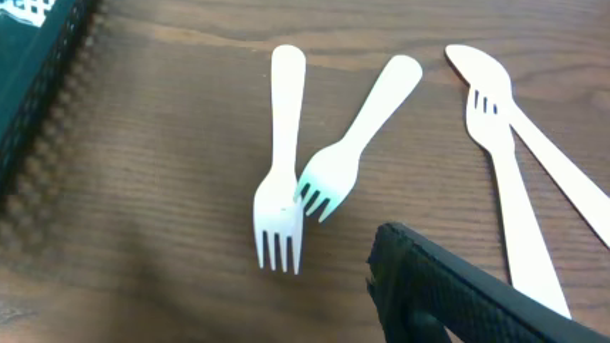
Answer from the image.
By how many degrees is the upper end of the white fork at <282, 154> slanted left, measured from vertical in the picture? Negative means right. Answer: -5
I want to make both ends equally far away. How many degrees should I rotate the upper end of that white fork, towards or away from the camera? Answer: Turn it towards the camera by 37°.
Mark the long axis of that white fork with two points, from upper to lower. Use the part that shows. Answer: <291, 46> and <272, 269>
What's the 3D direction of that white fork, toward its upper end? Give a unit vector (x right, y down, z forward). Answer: x=0.06, y=-0.83, z=0.55
